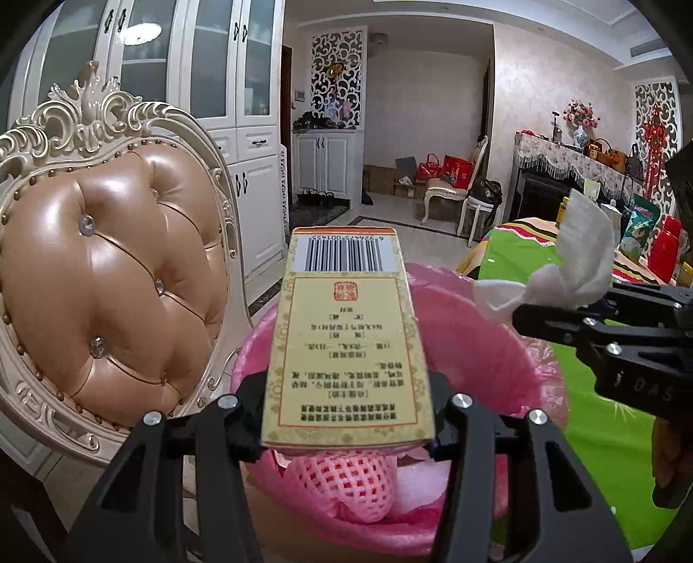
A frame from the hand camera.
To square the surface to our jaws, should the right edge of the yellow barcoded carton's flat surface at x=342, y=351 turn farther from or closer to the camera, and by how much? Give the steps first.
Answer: Normal (right, down, forward): [0.02, -0.66, -0.75]
Line between the fingertips: [1.00, 0.01, 0.02]
Result: 0°
